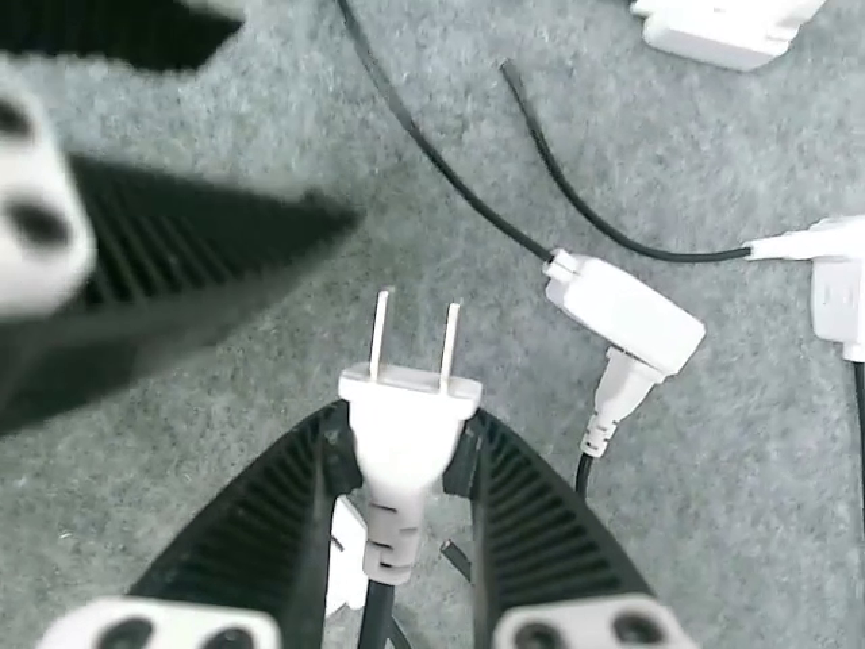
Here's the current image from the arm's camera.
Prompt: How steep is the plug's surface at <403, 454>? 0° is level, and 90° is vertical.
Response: 16°

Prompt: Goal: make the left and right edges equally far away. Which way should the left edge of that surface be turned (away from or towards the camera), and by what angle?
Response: turn it 6° towards the camera

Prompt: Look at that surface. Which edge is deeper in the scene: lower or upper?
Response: lower

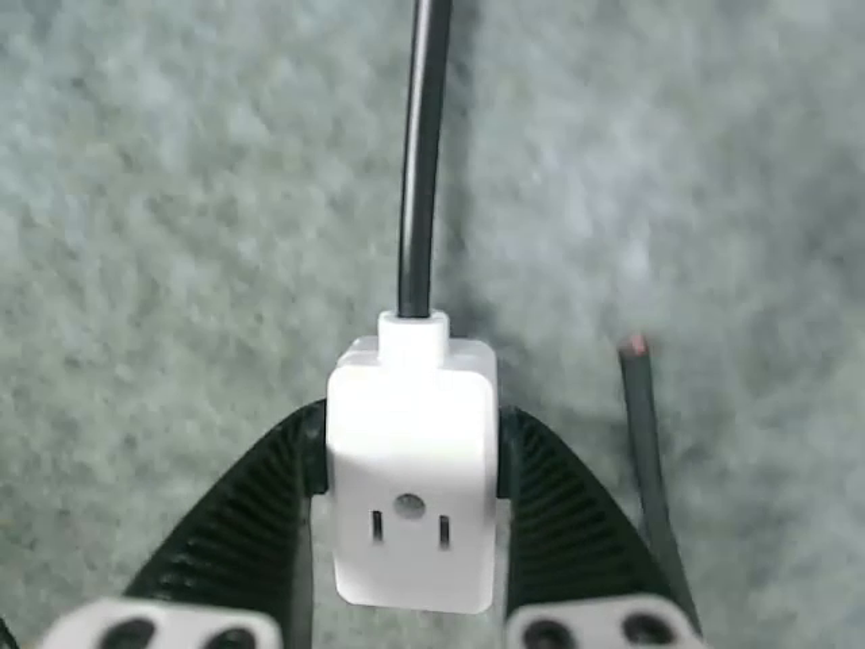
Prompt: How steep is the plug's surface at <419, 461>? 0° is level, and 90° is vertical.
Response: 9°

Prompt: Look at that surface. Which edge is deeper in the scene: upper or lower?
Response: lower

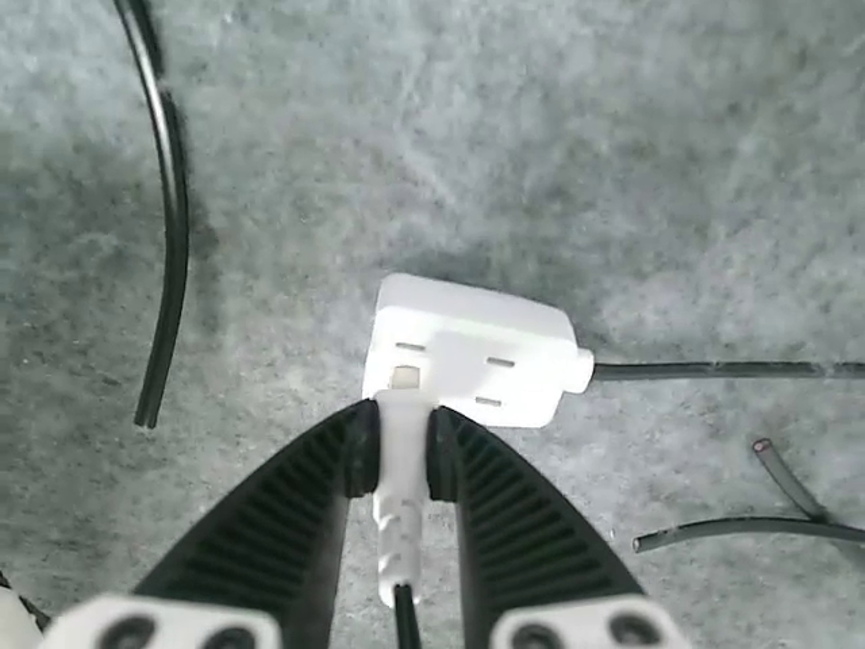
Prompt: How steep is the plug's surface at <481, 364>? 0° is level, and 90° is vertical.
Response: 2°

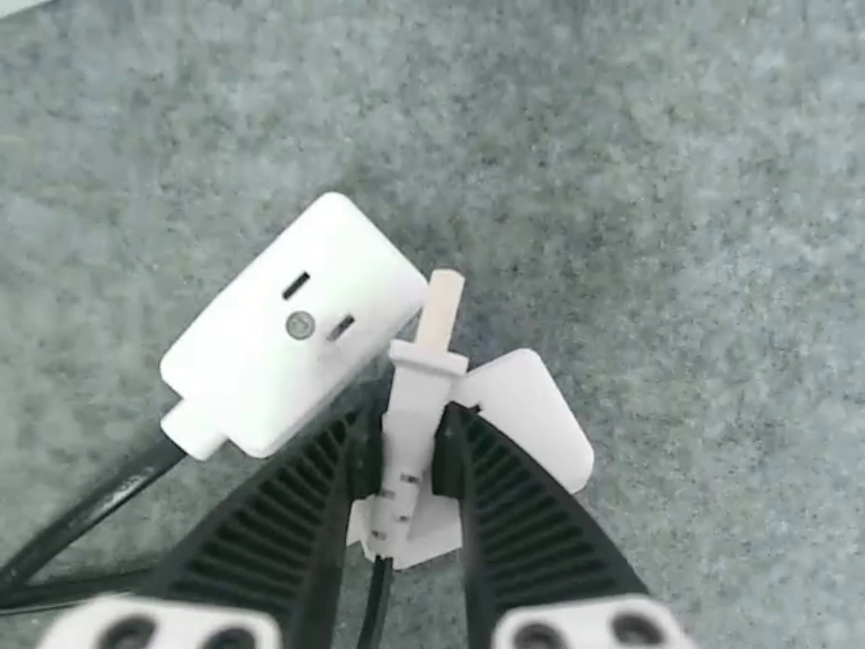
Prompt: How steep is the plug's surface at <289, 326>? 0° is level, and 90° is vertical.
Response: 1°

